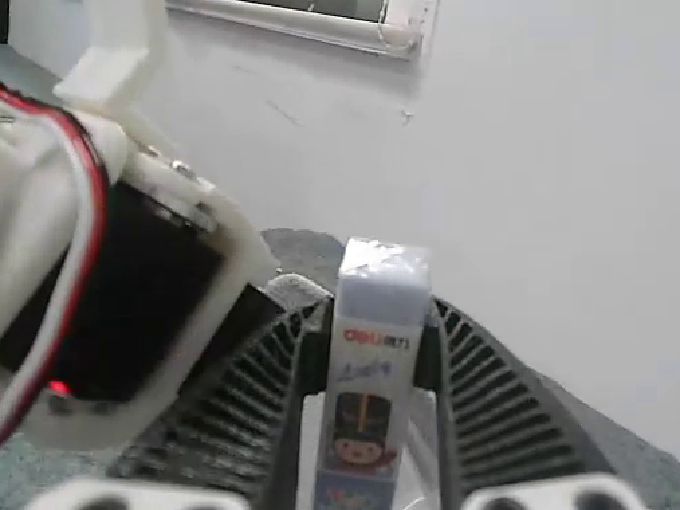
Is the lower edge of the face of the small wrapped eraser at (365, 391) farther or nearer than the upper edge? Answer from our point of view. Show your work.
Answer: Normal (right, down, forward): x=-0.13, y=0.45, z=-0.88
Result: farther
